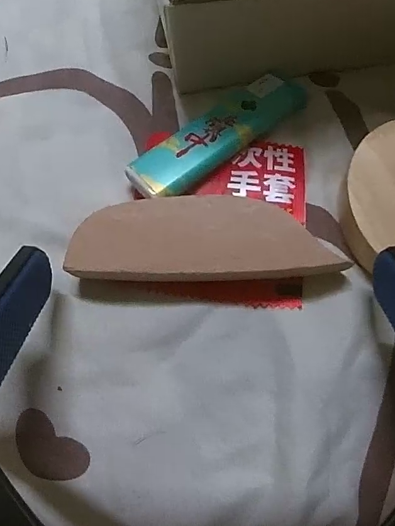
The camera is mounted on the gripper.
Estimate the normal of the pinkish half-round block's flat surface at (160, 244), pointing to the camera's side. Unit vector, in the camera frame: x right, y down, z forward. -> (-0.17, -0.35, -0.92)
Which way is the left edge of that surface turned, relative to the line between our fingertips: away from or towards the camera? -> Away from the camera.
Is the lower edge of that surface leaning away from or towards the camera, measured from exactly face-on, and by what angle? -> Towards the camera by 24°.
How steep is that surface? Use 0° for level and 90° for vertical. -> 10°.
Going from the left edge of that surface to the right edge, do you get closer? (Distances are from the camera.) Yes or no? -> Yes.
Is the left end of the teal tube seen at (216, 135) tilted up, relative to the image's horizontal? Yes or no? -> No.
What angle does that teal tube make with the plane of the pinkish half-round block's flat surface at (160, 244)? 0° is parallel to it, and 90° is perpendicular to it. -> 7°.
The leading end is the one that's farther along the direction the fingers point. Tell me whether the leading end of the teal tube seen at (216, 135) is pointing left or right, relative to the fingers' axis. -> Right.
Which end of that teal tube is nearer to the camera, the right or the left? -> The left end.
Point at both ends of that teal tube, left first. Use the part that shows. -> (137, 192) and (296, 78)
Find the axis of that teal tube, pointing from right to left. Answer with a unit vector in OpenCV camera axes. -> (-0.74, 0.63, -0.23)
